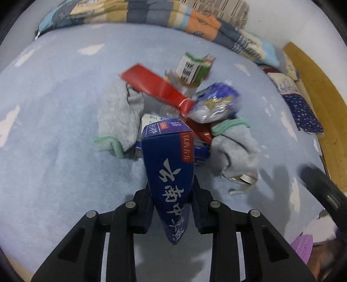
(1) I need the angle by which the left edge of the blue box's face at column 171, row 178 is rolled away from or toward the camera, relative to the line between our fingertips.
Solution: 5° toward.
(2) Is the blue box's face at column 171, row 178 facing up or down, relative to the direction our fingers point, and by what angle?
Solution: 4° down.
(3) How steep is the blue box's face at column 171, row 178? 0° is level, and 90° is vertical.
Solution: 47°.
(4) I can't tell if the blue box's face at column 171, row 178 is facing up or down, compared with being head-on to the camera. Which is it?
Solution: Down.
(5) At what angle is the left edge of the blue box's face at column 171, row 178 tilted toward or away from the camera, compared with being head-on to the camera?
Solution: 6° toward.
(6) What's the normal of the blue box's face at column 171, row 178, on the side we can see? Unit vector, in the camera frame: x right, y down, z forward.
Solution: x=0.11, y=0.30, z=-0.95
